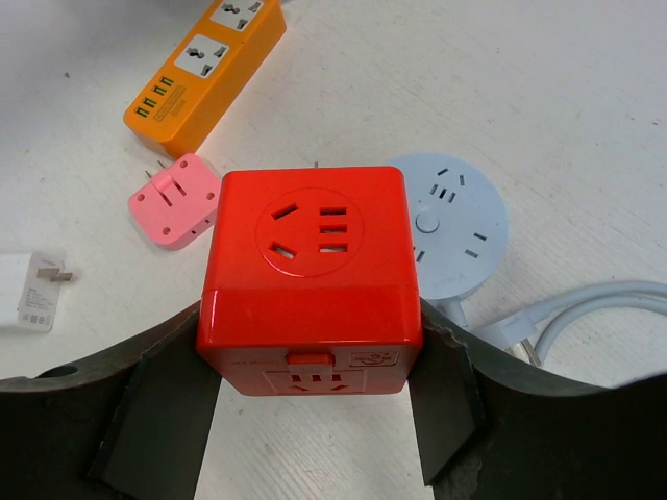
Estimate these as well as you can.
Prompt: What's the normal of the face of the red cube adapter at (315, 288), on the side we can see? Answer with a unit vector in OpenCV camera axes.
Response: x=-0.02, y=-0.50, z=-0.86

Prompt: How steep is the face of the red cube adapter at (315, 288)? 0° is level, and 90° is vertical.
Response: 13 degrees

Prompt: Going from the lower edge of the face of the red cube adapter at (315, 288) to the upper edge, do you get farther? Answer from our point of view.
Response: yes

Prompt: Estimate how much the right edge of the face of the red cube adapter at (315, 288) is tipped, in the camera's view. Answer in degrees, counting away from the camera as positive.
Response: -4

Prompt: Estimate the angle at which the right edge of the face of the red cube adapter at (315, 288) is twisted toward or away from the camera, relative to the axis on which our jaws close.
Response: 1 degree toward the camera

